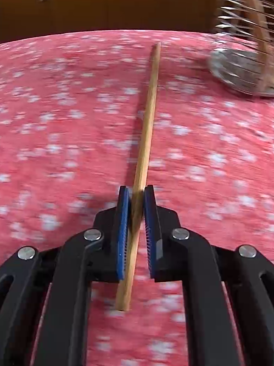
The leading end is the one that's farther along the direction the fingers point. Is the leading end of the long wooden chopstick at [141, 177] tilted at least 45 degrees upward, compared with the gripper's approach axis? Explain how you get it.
Ends: upper [157, 42]; lower [122, 310]
Axis, lower to upper (right, down, forward): [0.12, -0.89, 0.44]
Fingers: [-0.01, -0.46, 0.89]
Result: nope

